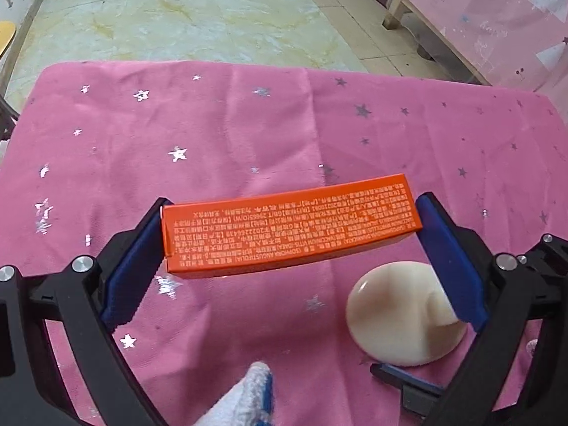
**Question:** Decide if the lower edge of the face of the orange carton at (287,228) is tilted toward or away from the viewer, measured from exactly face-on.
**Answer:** Toward.

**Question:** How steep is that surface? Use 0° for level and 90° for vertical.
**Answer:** 5°.

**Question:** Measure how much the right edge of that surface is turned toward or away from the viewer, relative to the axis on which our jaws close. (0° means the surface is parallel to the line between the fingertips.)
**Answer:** 6° away.

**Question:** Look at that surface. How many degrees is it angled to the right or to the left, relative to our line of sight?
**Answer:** 6° right.

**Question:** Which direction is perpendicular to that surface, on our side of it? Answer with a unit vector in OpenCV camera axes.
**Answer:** [0.09, -0.31, -0.95]

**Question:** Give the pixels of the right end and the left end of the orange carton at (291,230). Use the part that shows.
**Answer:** (415,201) and (164,247)

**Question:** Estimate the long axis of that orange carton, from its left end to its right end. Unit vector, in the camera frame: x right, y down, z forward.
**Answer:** [0.97, -0.17, 0.15]

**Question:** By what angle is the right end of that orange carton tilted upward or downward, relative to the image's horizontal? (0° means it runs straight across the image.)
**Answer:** 10° up.

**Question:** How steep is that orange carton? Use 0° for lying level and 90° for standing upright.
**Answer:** 5°.

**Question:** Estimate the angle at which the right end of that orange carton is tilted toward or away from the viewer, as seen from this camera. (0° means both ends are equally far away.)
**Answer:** 11° away.

